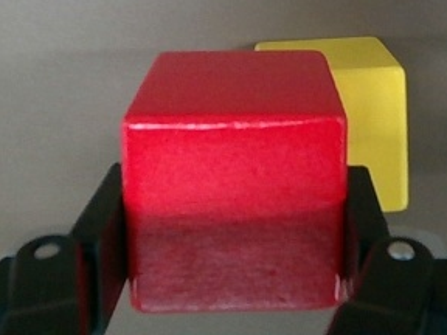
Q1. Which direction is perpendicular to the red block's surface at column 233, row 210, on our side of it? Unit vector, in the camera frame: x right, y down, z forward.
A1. [-0.05, 0.42, -0.90]

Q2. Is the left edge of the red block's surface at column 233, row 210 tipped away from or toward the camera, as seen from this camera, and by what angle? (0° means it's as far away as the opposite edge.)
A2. Away by 2°

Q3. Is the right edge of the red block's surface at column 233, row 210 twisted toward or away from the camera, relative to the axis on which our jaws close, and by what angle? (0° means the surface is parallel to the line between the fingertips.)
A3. Away by 2°

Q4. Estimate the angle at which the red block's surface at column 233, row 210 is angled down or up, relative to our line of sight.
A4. Down by 29°

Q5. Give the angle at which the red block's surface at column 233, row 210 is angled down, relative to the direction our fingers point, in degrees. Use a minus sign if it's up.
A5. 2

